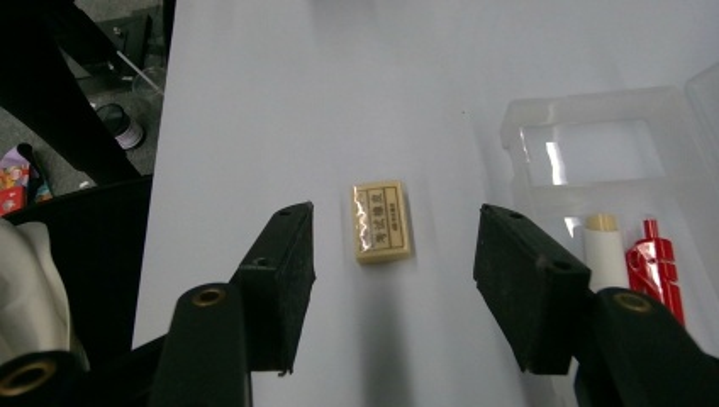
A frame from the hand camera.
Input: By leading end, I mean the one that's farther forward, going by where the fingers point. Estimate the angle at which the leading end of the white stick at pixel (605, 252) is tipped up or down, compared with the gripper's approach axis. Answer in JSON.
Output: {"direction": "up", "degrees": 58}
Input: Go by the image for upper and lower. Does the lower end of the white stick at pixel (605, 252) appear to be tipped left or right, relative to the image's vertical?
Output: right
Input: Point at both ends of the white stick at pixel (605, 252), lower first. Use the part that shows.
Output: (613, 290) and (597, 215)
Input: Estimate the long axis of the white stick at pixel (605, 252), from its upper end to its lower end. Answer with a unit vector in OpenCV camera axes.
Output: (0.06, 0.97, -0.25)
